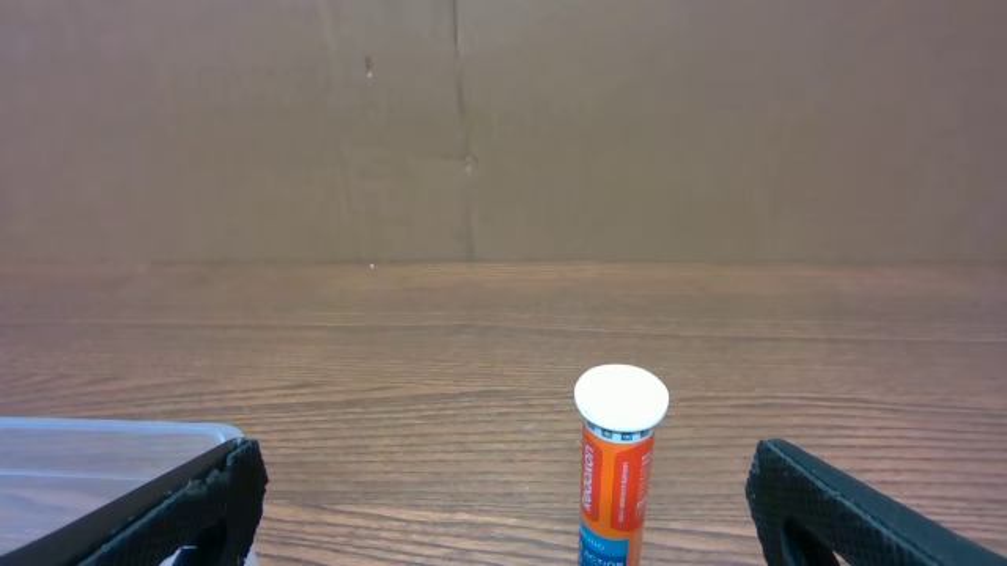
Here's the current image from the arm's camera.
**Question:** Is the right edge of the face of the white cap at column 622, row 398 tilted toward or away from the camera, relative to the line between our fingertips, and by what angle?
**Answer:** toward by 4°

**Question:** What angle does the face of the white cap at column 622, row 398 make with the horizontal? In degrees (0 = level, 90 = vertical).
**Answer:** 6°

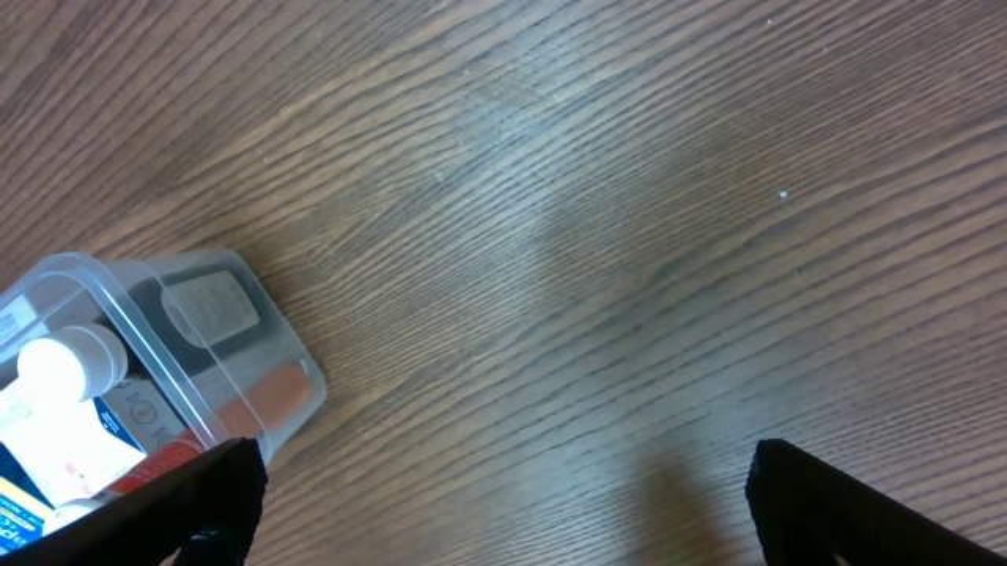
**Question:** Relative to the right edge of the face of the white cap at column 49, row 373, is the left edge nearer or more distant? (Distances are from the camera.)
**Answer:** more distant

